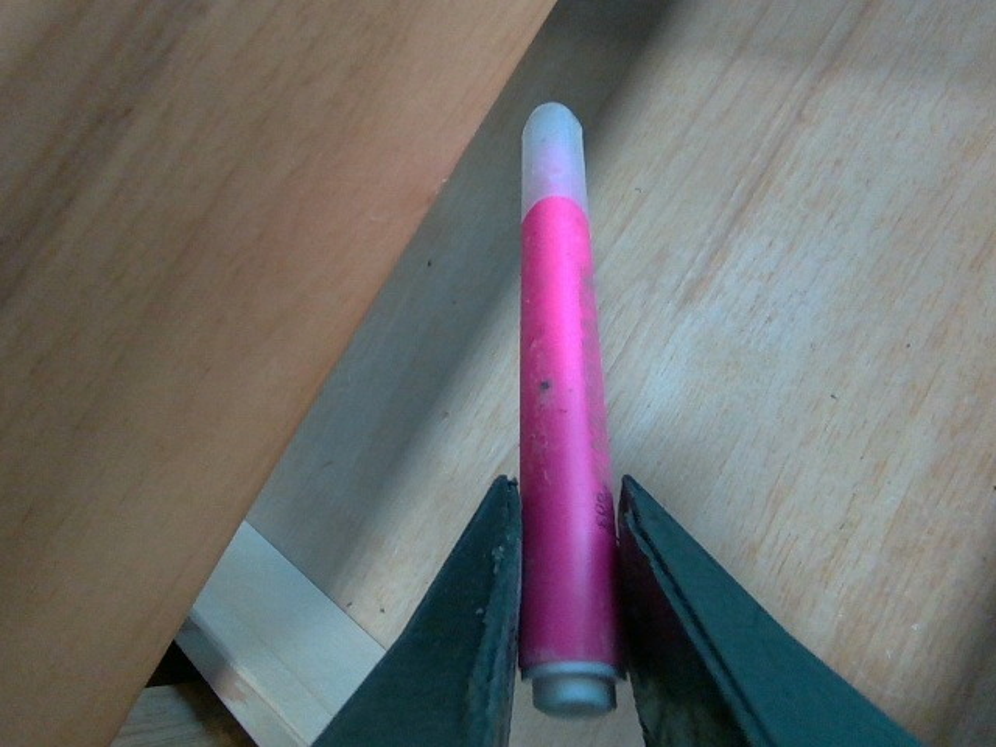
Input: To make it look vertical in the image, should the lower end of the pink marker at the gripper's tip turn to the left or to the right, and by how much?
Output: Turn it 3 degrees left
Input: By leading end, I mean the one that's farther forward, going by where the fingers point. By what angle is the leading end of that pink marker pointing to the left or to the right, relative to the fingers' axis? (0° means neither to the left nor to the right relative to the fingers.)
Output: 1 degree right
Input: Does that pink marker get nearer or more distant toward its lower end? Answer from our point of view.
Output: Nearer
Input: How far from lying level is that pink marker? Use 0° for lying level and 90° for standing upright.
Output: 14 degrees
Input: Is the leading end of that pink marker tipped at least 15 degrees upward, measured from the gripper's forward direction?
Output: Yes
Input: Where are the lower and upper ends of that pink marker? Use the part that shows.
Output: (578, 715) and (549, 103)
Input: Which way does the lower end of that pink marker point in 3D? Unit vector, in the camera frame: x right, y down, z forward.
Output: [-0.02, 0.81, -0.58]
